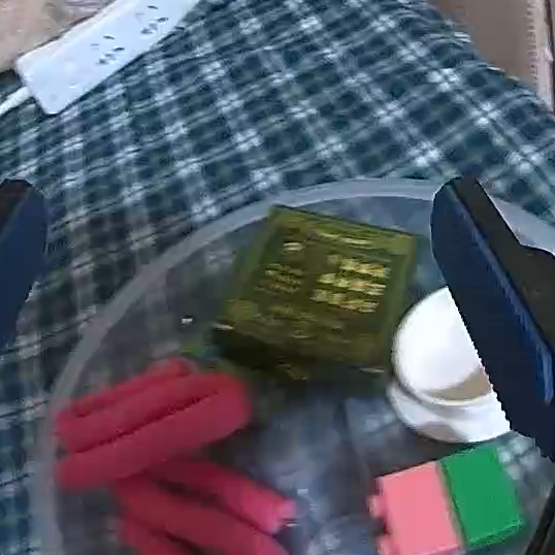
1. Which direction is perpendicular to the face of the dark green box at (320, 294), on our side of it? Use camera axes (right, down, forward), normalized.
(-0.06, -0.53, -0.84)
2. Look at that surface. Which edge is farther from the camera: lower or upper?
Upper.
